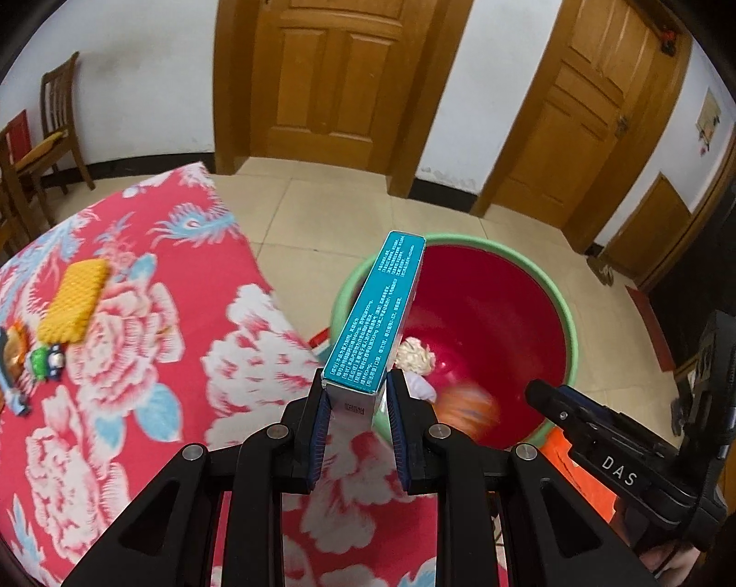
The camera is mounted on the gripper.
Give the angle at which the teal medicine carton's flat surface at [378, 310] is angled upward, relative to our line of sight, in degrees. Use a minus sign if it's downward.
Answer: 37
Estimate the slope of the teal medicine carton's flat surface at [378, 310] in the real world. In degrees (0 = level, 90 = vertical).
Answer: 10 degrees
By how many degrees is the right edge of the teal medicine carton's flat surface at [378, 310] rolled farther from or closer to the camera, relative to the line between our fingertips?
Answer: 0 degrees
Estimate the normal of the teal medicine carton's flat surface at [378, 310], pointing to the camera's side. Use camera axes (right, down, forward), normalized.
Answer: x=0.02, y=-0.64, z=-0.76
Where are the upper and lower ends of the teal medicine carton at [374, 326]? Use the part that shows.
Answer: [409, 232] and [339, 419]
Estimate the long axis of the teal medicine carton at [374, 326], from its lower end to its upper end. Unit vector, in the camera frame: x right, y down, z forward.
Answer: x=0.31, y=-0.74, z=0.59
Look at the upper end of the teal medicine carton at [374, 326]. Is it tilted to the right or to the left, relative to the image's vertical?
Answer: Right
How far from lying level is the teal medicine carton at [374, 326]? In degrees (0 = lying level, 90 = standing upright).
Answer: 4 degrees
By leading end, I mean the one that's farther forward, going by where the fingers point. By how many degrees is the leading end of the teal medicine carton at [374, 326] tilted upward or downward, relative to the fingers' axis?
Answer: Up by 39 degrees
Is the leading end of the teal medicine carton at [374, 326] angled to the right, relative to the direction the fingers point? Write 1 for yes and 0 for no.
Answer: 1
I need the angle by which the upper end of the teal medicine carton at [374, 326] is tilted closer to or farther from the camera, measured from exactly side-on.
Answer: Farther by 35 degrees
